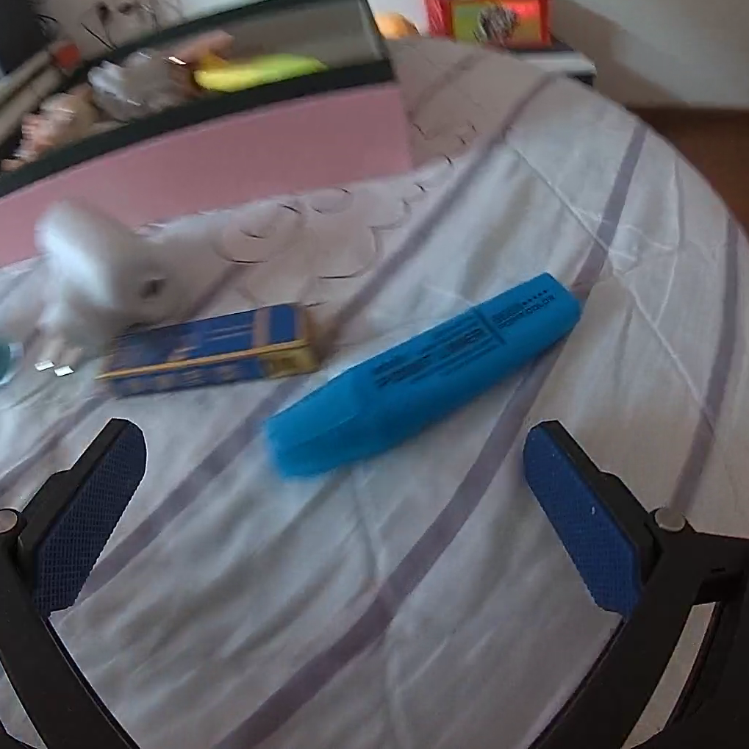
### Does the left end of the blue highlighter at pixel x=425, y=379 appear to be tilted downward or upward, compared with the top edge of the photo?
Down.

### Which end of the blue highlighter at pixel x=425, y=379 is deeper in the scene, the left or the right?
Right.

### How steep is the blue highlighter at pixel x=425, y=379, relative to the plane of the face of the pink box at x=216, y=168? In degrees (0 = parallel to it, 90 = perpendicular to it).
24°.

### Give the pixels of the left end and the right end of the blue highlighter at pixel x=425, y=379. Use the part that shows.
x=272, y=458 and x=571, y=290

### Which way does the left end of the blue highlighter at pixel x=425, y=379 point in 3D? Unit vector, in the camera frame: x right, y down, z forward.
[-0.88, 0.46, -0.14]

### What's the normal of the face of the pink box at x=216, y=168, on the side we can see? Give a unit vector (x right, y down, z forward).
[0.07, 0.85, -0.52]

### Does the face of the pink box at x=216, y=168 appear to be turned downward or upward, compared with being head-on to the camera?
Down.

